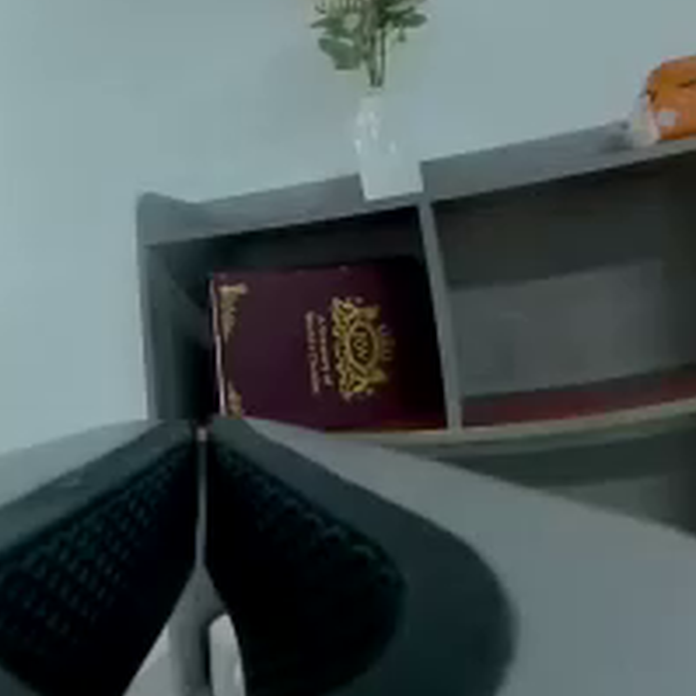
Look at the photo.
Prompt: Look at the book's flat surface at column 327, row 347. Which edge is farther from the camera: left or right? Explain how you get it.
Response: Normal (right, down, forward): (0.42, -0.01, -0.91)
Result: Right

